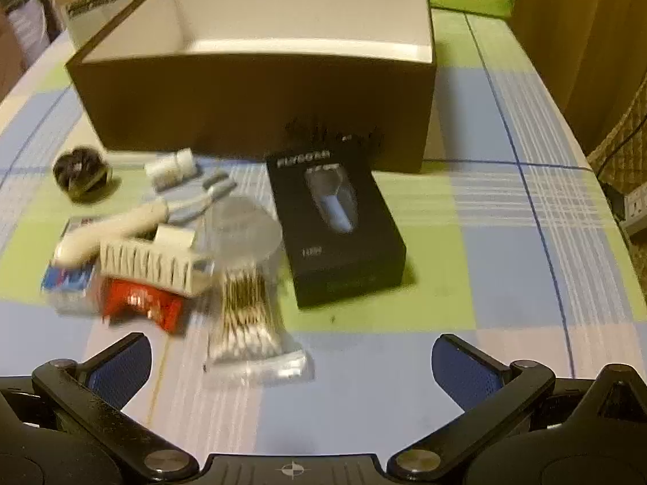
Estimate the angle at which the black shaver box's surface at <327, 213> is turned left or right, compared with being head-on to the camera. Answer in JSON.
{"direction": "left", "degrees": 2}
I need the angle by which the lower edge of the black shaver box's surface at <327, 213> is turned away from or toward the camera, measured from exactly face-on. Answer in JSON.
{"direction": "toward", "degrees": 41}
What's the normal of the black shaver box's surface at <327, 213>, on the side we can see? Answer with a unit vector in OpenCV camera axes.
[-0.03, -0.61, -0.79]
